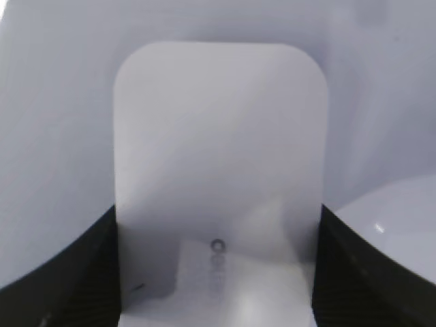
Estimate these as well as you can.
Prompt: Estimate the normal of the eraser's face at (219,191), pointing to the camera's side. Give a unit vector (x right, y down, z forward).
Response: [0.00, 0.18, -0.98]

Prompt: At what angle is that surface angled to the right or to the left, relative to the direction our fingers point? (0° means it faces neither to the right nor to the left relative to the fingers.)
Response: 2 degrees to the left

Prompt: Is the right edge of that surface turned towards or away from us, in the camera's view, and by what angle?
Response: 0 degrees

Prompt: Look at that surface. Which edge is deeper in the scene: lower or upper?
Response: the lower edge

